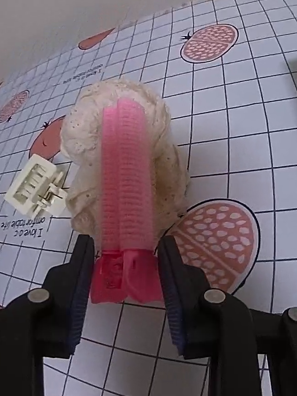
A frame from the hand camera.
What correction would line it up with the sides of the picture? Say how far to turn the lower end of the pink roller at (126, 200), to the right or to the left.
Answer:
0 degrees
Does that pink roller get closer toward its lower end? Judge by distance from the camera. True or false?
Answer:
true
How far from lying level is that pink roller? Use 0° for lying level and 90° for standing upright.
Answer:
6 degrees
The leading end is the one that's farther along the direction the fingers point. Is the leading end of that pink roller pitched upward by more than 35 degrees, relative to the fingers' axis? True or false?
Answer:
true
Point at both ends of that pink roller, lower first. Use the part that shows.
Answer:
(125, 303) and (127, 97)
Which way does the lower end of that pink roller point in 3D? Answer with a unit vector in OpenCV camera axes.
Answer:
[0.03, 0.91, -0.41]
